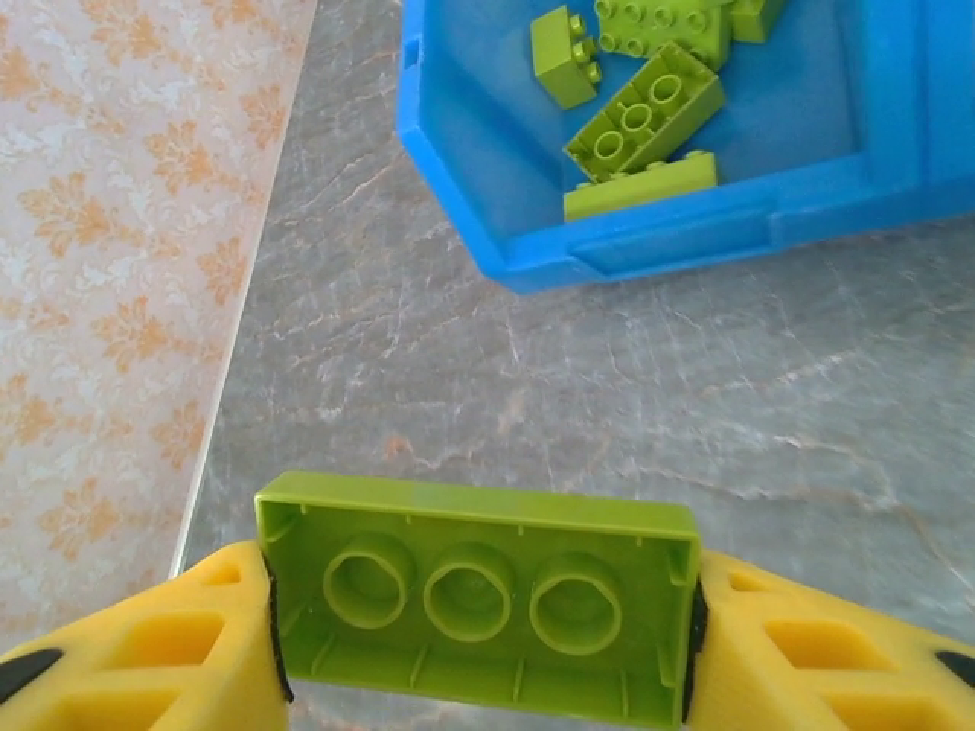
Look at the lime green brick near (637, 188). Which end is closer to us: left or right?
Right.

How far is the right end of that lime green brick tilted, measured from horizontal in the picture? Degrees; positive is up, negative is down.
15

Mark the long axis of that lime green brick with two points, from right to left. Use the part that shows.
(717, 167) and (562, 208)

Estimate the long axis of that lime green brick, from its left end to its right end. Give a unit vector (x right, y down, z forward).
x=0.84, y=-0.11, z=-0.52

